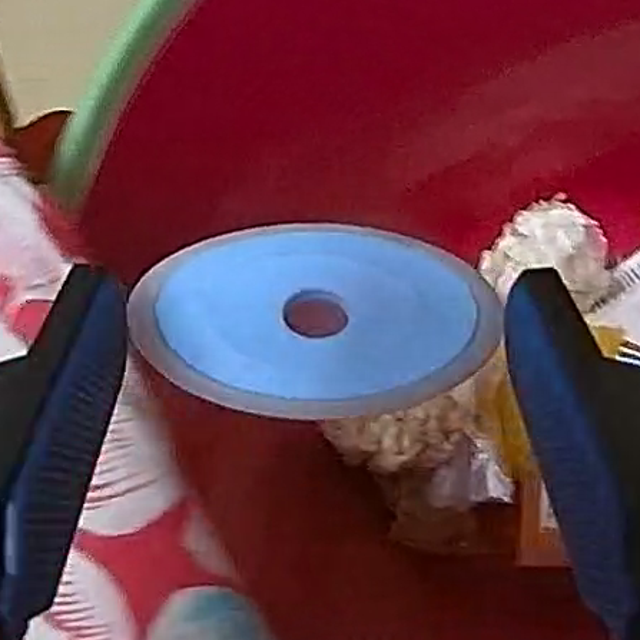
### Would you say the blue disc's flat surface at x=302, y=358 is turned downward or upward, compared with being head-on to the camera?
up

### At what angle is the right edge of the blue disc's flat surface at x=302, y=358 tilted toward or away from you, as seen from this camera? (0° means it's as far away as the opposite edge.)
toward by 2 degrees

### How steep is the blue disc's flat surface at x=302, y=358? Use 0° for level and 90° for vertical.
19 degrees

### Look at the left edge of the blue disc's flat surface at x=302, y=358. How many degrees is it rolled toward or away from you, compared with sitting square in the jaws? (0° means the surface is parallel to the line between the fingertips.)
away by 1 degree

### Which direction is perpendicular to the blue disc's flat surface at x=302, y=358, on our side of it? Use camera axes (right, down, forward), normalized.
x=-0.01, y=-0.30, z=-0.95

